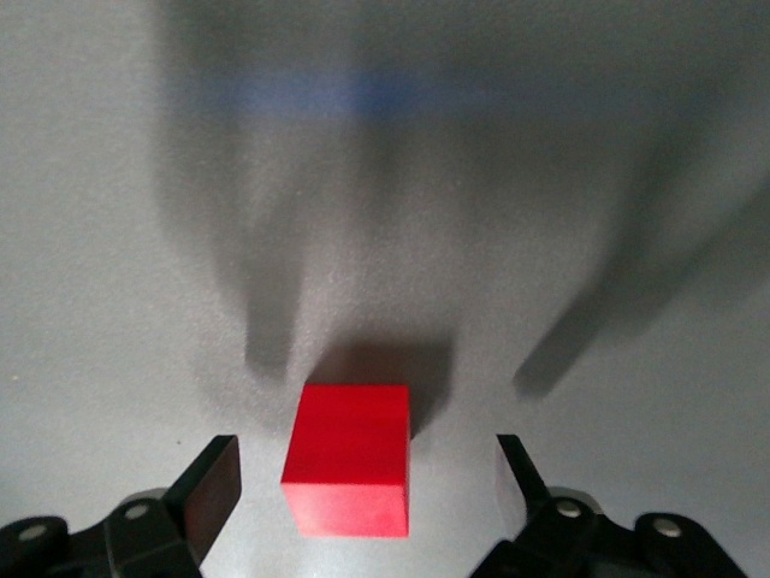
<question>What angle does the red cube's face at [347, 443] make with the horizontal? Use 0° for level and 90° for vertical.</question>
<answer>89°.</answer>
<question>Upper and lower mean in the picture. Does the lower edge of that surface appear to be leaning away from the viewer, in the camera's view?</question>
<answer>No.</answer>
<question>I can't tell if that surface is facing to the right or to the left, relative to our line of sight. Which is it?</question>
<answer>Left.</answer>
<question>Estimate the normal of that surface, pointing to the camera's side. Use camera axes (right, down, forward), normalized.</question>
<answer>(-0.07, -0.78, -0.63)</answer>
